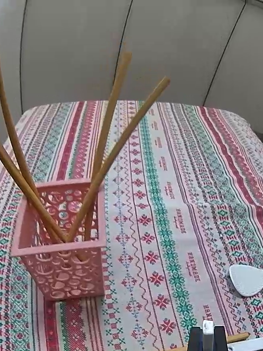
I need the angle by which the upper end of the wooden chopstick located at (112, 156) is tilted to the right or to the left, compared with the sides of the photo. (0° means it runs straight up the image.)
Right by 31°.
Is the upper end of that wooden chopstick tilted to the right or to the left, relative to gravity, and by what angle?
Right by 30°.
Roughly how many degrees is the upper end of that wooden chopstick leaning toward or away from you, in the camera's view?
Toward by 6°.
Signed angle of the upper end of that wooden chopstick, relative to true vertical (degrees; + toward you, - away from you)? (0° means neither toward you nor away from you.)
-28
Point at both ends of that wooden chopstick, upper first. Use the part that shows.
(168, 78) and (69, 241)
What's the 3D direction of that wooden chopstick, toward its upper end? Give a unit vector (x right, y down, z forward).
x=0.50, y=-0.85, z=-0.13
